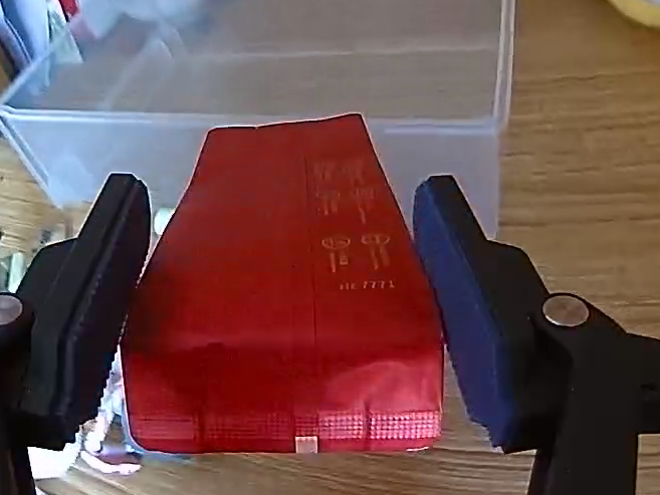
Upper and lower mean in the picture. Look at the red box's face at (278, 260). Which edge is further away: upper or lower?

Upper.

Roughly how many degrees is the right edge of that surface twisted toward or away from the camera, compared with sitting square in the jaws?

3° toward.

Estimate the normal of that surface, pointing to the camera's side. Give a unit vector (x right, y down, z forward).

x=-0.02, y=-0.85, z=-0.53

